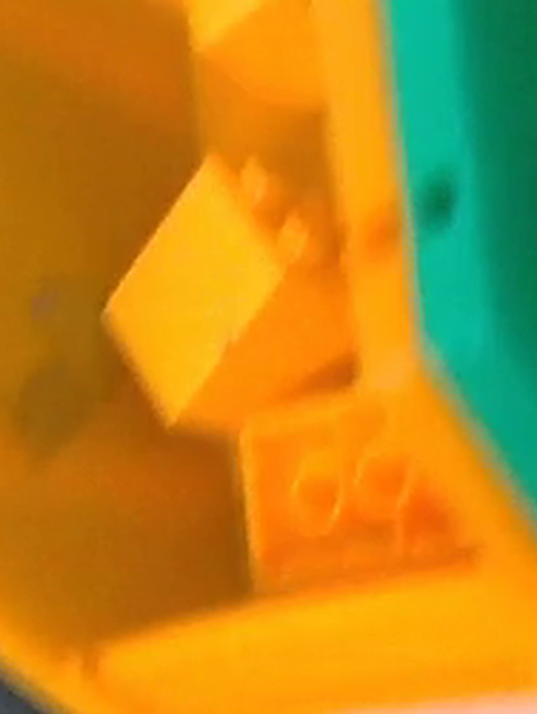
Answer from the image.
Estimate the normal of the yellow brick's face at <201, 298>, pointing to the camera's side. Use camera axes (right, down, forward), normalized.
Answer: (-0.69, -0.20, -0.70)
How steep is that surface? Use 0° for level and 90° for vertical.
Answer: 2°
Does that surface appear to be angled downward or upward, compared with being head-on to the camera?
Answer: Up
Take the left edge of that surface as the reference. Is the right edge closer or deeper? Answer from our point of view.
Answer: Closer
